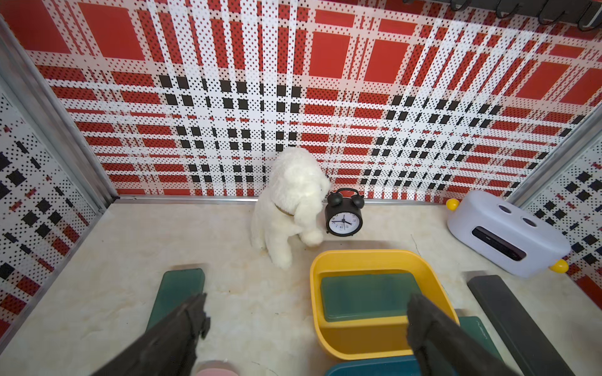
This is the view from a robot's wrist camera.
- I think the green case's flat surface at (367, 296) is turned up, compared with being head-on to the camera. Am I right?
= Yes
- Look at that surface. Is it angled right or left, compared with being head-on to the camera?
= Right
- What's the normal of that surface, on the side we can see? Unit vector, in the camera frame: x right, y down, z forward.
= x=0.10, y=-0.73, z=-0.68
